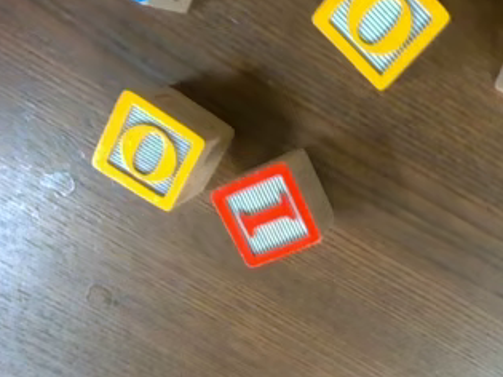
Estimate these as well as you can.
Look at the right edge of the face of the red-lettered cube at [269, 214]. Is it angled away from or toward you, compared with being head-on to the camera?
toward
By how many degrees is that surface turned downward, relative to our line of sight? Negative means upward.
16
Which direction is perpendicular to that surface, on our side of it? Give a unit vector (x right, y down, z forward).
[-0.31, 0.22, -0.93]
